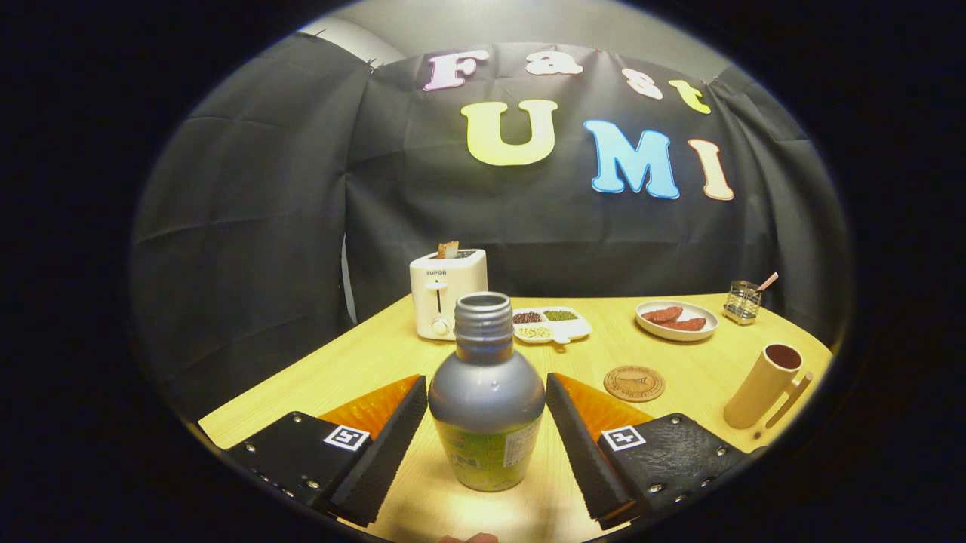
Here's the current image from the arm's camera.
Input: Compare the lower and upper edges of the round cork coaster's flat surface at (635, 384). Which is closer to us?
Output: The lower edge
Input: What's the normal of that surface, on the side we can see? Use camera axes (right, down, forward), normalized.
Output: (-0.08, -0.97, -0.23)
